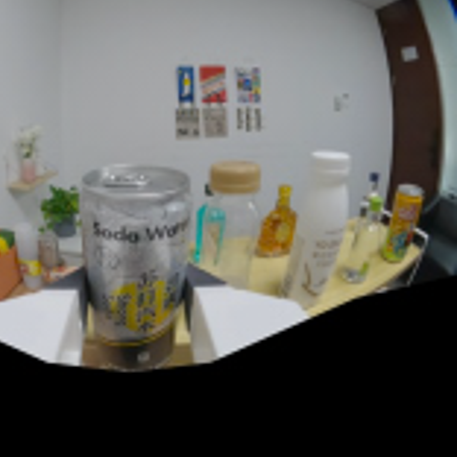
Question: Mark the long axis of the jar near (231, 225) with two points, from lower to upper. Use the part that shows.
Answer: (223, 287) and (235, 162)

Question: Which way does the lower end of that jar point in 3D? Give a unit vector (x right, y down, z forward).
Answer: x=-0.06, y=0.93, z=0.37

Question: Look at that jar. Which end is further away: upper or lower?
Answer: lower

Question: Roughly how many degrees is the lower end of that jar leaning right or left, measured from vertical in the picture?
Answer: left by 5°

